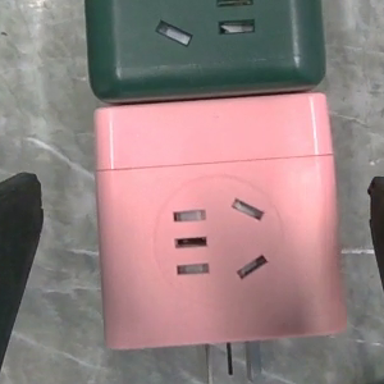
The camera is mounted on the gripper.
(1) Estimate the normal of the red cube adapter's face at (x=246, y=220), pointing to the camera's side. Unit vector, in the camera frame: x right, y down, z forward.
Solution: (-0.02, 0.11, -0.99)
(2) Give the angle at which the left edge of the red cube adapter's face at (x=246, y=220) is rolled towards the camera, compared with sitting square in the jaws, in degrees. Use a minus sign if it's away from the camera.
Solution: 2
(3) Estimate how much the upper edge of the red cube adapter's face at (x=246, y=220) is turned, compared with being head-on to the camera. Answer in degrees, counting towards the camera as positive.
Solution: 9
